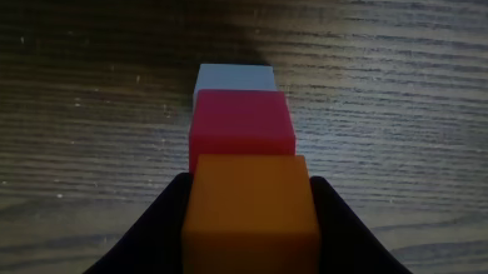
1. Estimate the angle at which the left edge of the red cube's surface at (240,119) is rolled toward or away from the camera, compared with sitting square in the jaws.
2° toward.
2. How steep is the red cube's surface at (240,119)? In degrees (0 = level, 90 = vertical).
83°.
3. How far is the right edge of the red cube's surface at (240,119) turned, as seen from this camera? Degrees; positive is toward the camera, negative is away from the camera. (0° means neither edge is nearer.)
-1
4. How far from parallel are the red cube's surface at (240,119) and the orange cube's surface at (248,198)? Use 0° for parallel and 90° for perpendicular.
4°.
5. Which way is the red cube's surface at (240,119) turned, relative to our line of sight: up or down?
Up.
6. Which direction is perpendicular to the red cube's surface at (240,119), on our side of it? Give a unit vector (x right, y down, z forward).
x=0.02, y=-0.81, z=-0.58
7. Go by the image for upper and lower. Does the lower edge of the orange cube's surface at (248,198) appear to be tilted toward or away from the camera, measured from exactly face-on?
Toward.
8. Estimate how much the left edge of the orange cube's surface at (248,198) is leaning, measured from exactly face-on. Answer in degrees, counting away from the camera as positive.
-1
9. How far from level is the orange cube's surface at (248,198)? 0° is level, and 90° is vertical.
79°.
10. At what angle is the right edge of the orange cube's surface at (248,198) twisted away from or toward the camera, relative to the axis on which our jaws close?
2° away.
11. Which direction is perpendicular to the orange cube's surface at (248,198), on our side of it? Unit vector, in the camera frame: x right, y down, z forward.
x=0.01, y=-0.77, z=-0.64
